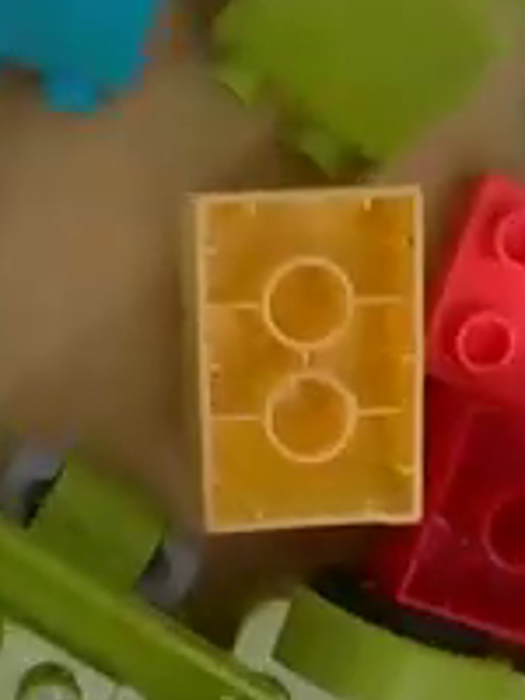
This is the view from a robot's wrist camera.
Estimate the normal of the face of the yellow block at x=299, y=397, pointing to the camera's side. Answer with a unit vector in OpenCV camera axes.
x=0.13, y=0.08, z=-0.99
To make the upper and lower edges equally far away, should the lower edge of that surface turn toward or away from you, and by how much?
turn it toward me by 6°
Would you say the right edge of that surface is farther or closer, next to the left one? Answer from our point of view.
farther
